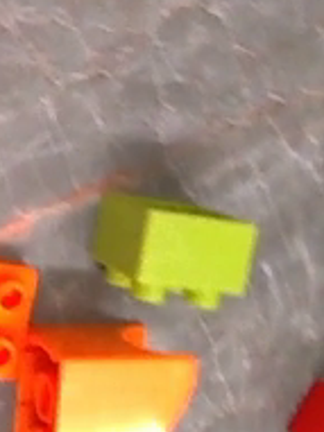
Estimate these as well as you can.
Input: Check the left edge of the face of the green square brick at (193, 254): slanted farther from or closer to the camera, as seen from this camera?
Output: Closer
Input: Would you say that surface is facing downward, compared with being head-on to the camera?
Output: Yes
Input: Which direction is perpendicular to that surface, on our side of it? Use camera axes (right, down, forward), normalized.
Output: [0.44, 0.19, -0.88]
